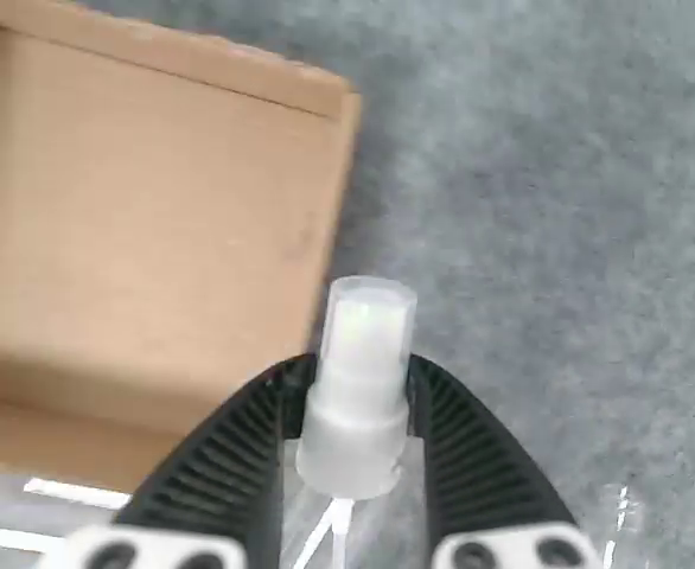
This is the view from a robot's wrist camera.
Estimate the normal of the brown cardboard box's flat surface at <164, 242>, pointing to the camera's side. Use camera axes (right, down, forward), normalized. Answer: [-0.02, 0.12, -0.99]
